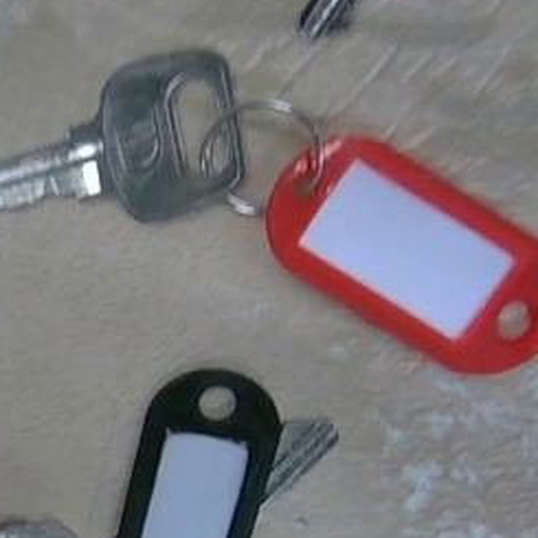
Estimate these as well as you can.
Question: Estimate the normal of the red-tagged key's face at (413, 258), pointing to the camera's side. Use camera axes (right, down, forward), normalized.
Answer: x=0.31, y=0.14, z=-0.94

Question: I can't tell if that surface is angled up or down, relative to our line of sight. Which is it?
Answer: down

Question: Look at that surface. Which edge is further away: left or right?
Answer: the right edge

